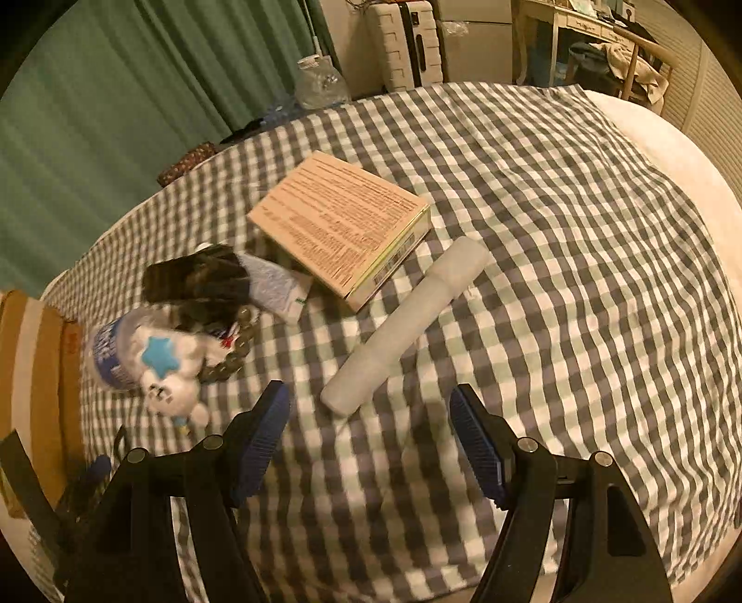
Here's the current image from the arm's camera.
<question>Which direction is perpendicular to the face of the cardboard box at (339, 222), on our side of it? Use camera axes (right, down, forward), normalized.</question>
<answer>x=-0.20, y=-0.33, z=-0.92</answer>
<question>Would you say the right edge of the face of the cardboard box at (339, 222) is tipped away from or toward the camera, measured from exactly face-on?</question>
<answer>Toward</answer>
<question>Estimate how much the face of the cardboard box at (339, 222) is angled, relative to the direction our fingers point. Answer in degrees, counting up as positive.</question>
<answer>33</answer>
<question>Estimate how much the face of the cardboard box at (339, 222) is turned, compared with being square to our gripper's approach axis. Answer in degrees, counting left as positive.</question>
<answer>14</answer>
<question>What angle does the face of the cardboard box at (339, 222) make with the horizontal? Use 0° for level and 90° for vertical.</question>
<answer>2°</answer>
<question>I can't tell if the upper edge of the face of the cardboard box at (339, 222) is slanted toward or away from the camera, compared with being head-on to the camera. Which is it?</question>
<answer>Away</answer>
